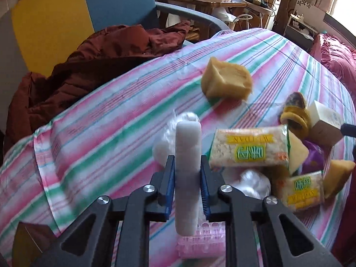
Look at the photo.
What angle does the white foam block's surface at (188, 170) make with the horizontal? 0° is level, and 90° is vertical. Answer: 34°
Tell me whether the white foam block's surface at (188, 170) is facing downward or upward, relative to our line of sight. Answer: Downward
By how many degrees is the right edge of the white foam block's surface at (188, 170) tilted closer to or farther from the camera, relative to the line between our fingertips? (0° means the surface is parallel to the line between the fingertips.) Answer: Closer to the camera by 1°
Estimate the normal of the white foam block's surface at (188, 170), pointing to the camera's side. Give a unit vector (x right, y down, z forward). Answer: x=-0.06, y=0.07, z=-1.00
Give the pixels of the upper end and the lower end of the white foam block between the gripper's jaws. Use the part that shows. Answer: (188, 121) and (186, 236)
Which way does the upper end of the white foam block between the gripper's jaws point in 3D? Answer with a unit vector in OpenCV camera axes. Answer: x=0.01, y=-1.00, z=-0.08
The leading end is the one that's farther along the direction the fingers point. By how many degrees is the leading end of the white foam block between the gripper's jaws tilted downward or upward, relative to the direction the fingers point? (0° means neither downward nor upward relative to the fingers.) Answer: Upward by 74°
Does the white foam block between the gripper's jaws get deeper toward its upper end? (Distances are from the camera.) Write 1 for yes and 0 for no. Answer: 0
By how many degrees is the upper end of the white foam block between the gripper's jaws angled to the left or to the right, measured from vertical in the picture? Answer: To the right by 1°
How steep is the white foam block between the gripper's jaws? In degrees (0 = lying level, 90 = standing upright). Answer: 34°
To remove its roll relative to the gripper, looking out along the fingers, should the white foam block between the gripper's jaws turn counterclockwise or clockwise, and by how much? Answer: Turn it counterclockwise by 1°
